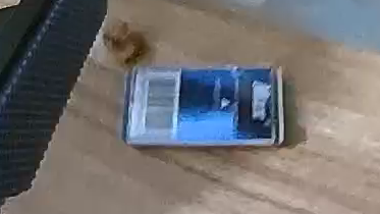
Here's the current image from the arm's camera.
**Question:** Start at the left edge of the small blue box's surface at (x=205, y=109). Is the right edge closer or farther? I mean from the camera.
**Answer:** Closer

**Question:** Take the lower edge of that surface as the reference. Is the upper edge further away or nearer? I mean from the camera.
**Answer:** Further away

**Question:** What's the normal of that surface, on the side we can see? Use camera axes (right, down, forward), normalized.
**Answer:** [-0.18, -0.35, -0.92]

